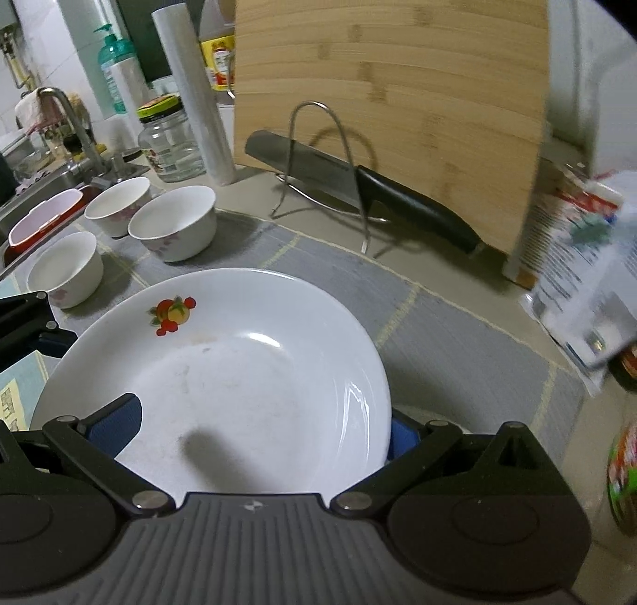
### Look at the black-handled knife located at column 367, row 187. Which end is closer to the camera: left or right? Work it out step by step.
Ends: left column 245, row 145; right column 482, row 243
Axis, right to left (right, down, forward): x=-0.71, y=-0.50, z=0.50
Result: Right.

